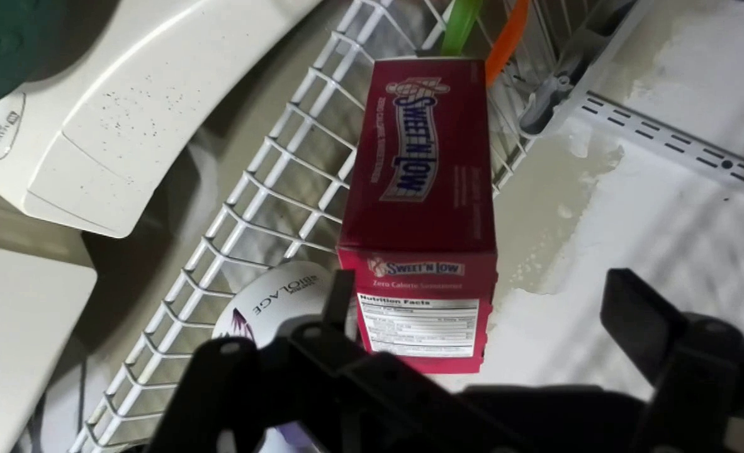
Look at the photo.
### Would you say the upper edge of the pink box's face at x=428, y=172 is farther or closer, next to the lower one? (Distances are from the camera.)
Farther.

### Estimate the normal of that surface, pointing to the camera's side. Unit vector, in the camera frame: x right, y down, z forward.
(-0.13, -0.62, -0.77)

